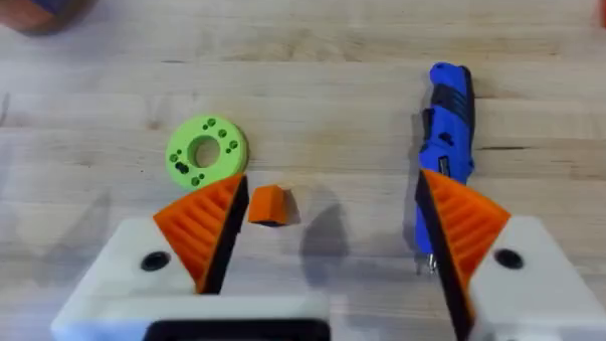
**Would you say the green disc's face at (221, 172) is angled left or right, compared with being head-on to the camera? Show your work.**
Normal (right, down, forward): x=-0.15, y=-0.19, z=-0.97
Result: left

